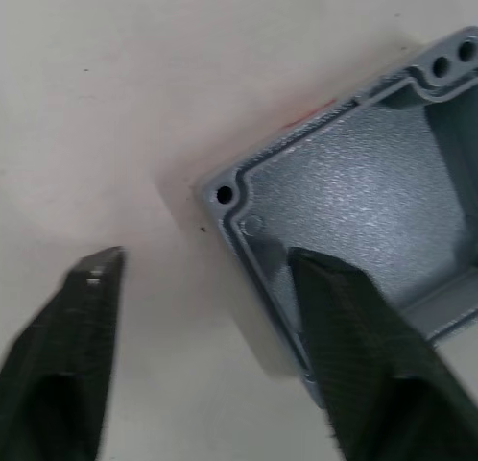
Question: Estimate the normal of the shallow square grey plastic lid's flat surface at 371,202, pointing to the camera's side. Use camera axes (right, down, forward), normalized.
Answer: x=0.29, y=0.18, z=-0.94

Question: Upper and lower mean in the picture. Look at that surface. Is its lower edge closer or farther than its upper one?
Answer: farther

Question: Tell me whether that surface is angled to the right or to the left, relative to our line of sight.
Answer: to the right

